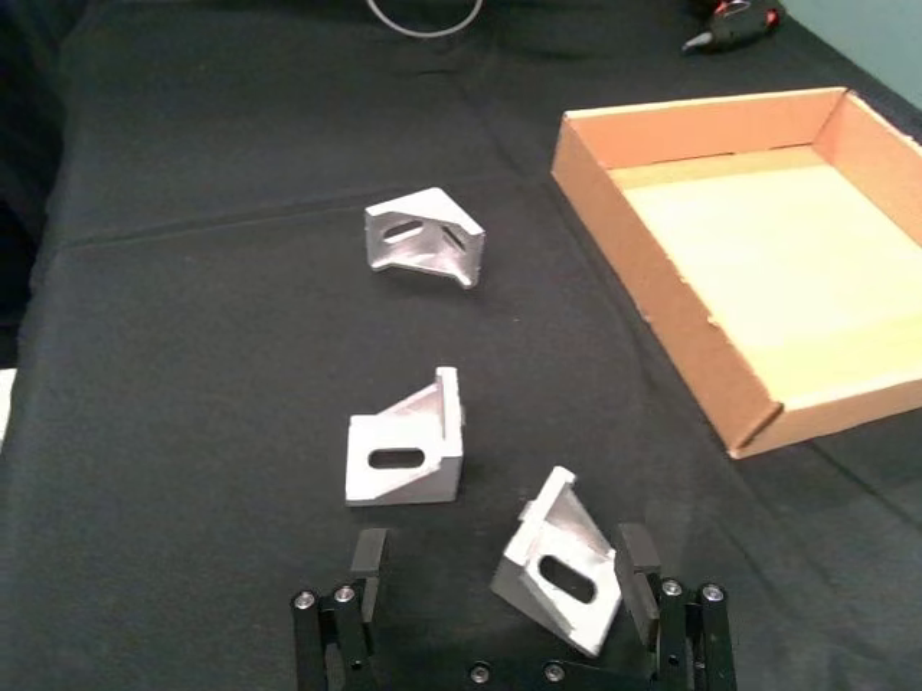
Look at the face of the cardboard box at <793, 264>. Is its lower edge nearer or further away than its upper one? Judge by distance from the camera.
Nearer
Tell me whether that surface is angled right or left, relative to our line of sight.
Right
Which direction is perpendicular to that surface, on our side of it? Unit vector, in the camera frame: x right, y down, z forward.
x=0.09, y=-0.59, z=-0.80
